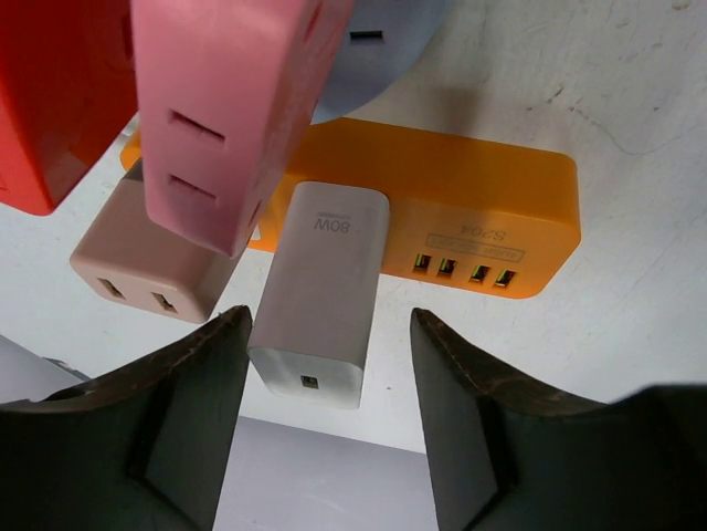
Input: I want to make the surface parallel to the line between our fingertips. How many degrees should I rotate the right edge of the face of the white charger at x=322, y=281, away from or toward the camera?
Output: Turn it away from the camera by 2°
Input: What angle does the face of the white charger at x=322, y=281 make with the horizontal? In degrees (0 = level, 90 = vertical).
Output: 85°
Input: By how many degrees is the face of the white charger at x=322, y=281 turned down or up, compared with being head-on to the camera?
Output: Up by 26°
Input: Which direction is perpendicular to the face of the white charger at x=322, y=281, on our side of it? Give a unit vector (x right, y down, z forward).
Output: [-0.02, -0.47, -0.88]
